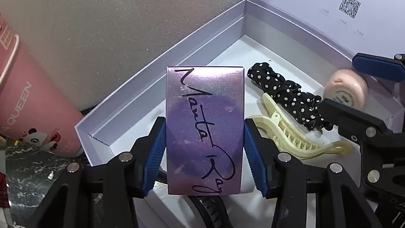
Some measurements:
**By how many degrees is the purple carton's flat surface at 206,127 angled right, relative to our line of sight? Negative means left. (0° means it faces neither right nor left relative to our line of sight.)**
2

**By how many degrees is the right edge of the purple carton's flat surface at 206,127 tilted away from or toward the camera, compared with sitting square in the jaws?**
0°.

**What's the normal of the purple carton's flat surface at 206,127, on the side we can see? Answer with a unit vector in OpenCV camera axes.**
x=0.01, y=0.05, z=-1.00

